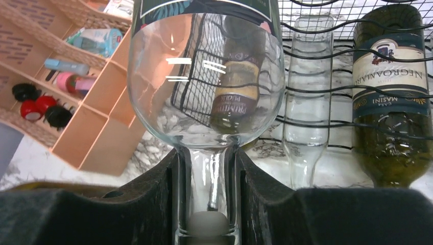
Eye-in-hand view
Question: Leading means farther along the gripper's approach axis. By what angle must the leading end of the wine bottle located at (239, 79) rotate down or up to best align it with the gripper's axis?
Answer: Turn it 40 degrees down.

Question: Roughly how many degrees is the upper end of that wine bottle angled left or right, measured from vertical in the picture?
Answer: 12 degrees right.

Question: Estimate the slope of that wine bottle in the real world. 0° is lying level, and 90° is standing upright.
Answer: 15 degrees.

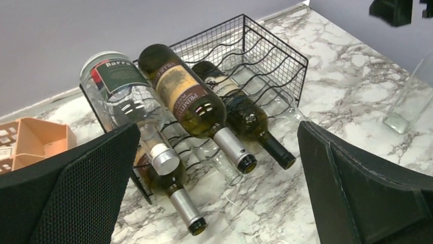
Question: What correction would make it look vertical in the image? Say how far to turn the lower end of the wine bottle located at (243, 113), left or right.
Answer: Turn it 39 degrees left.

